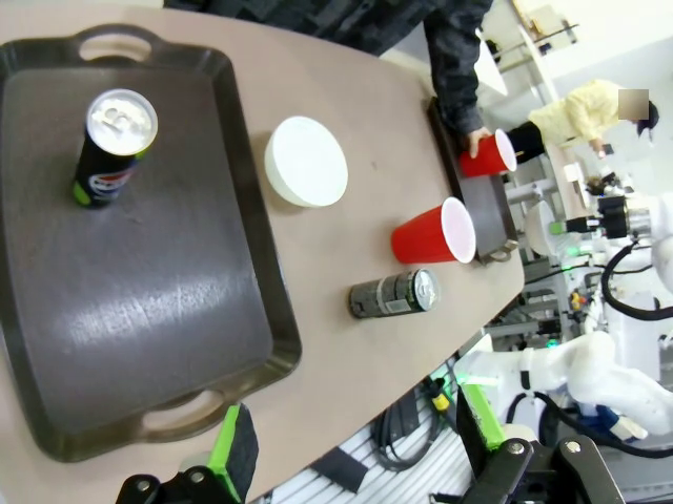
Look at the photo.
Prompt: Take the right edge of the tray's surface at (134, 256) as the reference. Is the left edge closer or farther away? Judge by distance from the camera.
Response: closer

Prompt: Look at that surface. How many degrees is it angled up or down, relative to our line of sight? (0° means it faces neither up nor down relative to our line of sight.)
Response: 11° up

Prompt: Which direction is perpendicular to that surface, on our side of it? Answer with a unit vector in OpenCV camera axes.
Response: x=0.69, y=-0.20, z=-0.69

